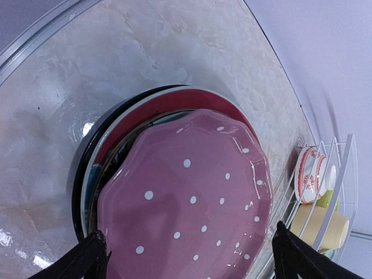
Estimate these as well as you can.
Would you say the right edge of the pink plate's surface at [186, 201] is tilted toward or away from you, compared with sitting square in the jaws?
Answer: Away.
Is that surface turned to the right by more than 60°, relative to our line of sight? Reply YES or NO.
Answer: NO
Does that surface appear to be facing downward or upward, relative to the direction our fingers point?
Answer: Up.
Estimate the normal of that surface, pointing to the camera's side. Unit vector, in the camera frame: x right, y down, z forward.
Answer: [0.58, 0.01, -0.82]
